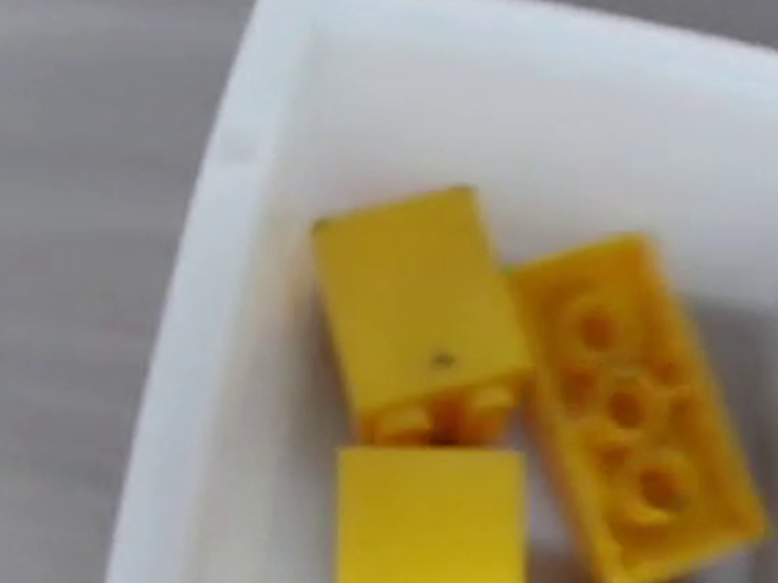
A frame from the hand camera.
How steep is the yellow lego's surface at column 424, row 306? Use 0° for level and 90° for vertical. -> 2 degrees.
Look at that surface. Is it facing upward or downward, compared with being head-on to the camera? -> Up.
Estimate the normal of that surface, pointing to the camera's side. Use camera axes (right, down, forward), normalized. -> (0.00, -0.39, -0.92)
